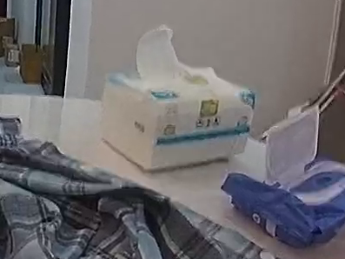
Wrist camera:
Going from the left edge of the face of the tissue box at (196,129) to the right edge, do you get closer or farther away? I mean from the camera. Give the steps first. Normal (right, down, forward): [0.61, 0.31, -0.73]
Result: Farther away.
